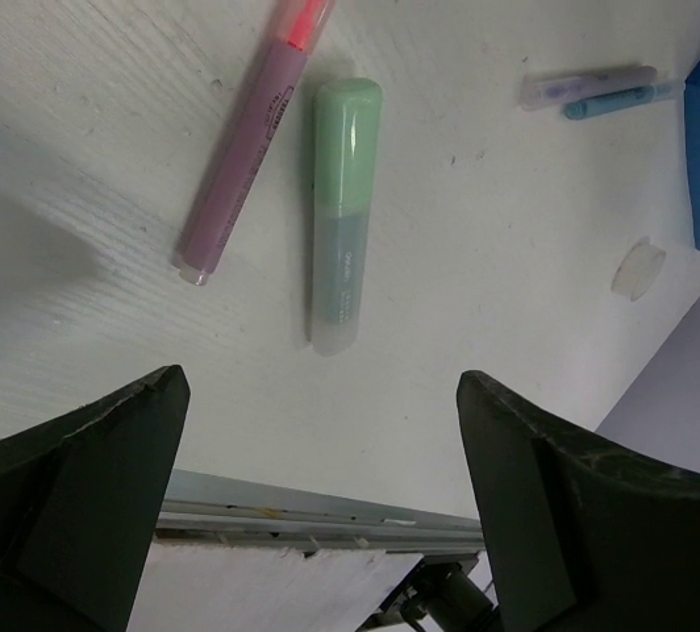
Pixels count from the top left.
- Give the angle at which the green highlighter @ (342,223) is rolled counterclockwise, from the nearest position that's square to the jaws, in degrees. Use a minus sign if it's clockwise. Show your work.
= Ends: upper (354,78); lower (330,355)
Axis, lower to upper (right, down, forward): x=0.09, y=-0.78, z=-0.62
Fingers: x=-0.01, y=-0.77, z=0.64
Result: -5
